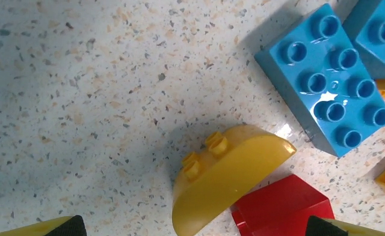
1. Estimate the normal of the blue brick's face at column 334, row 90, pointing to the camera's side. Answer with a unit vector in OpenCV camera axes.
x=0.05, y=0.14, z=-0.99
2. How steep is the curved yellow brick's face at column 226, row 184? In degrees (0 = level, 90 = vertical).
1 degree.
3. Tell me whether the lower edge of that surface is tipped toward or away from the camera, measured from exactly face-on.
Away.
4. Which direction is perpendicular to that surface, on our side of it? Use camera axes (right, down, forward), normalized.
x=0.06, y=0.10, z=-0.99
